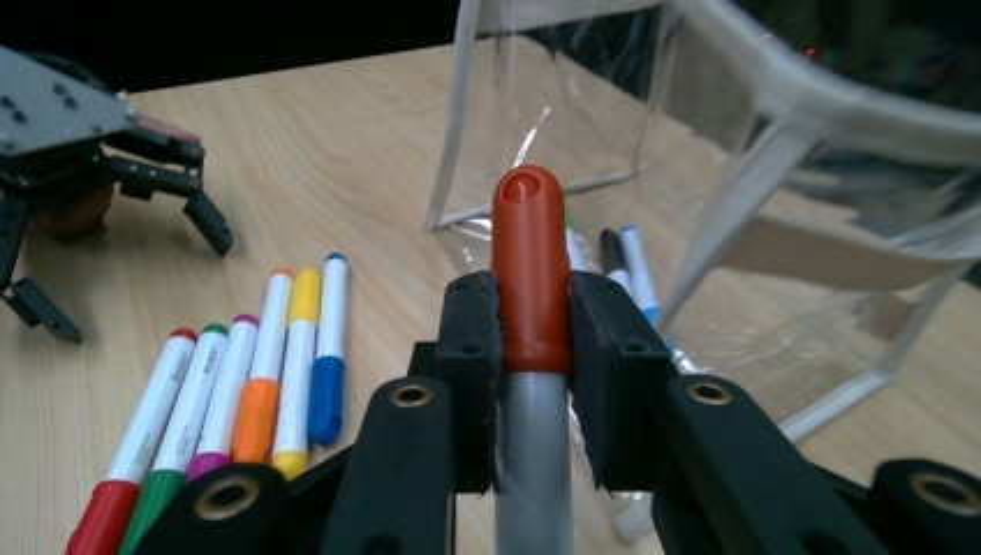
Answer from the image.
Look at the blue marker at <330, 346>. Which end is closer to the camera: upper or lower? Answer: lower
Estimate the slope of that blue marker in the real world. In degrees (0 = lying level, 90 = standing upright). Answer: 1 degree
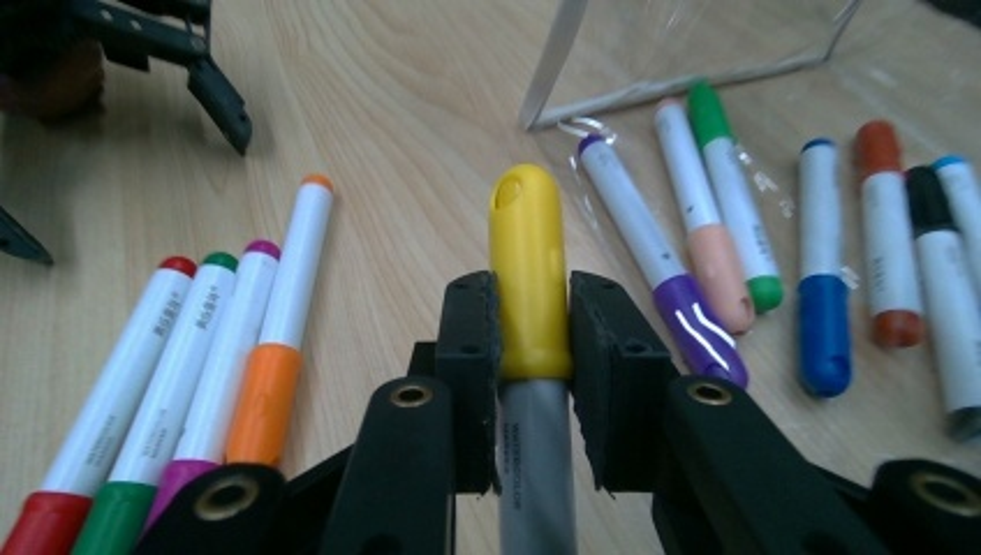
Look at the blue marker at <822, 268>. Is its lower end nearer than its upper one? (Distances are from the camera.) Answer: yes
